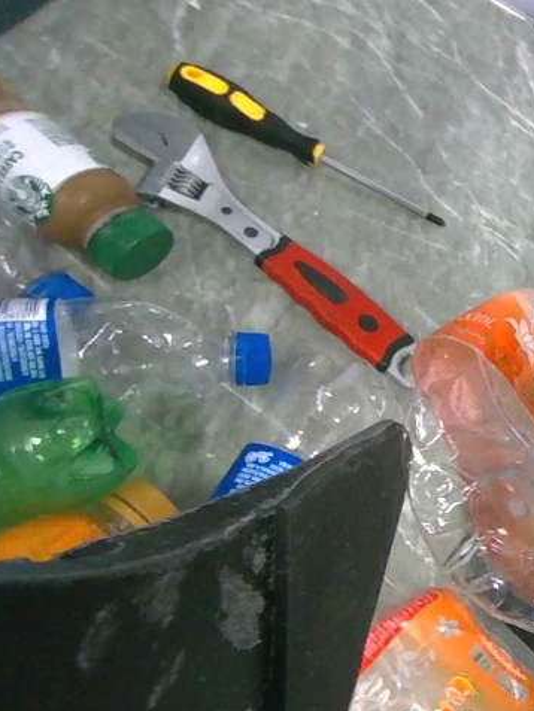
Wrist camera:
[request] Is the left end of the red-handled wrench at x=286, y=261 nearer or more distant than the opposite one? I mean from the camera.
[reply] more distant
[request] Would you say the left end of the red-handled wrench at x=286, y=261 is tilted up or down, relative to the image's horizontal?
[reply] up
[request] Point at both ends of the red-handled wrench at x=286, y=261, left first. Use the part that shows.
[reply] x=115, y=120 and x=422, y=374
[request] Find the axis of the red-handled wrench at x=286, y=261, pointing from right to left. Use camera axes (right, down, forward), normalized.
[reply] (-0.72, -0.65, 0.25)
